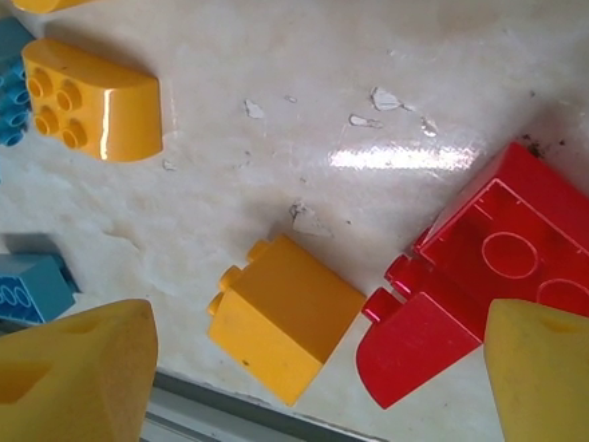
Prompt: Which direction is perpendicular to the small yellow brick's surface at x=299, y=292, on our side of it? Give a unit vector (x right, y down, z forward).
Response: (0.31, -0.59, -0.74)

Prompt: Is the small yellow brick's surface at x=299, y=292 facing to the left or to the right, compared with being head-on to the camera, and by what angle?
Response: Right by 21°

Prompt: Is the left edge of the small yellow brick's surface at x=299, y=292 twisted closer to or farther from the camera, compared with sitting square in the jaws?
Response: Closer

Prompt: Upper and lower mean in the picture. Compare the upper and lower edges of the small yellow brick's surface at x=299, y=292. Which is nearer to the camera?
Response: Lower

